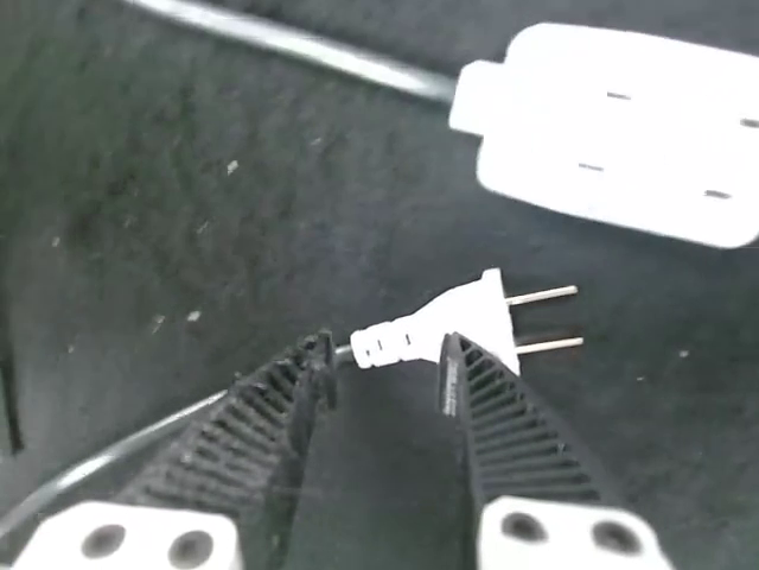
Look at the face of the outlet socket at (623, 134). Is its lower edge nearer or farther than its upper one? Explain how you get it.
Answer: Normal (right, down, forward): (-0.11, 0.41, -0.91)
Result: Farther
